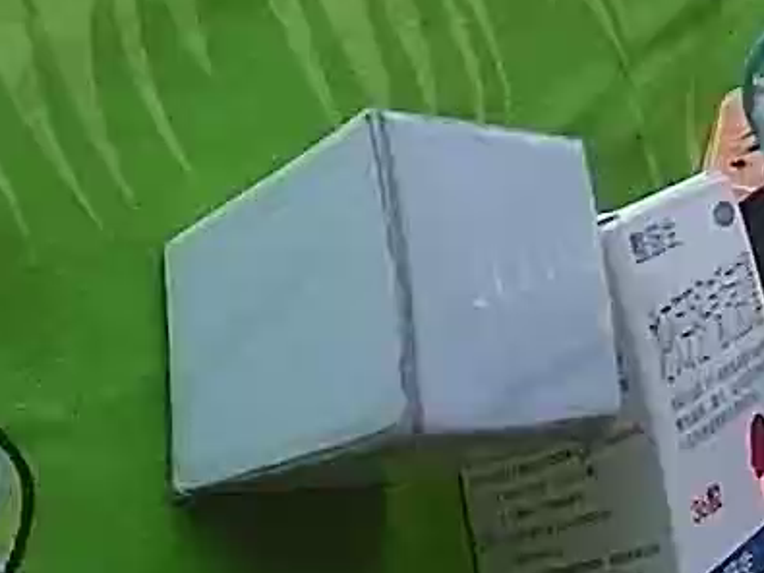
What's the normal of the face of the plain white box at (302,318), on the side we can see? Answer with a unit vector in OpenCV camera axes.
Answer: x=-0.71, y=-0.04, z=-0.70
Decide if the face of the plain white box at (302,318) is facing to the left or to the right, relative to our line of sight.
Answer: Left
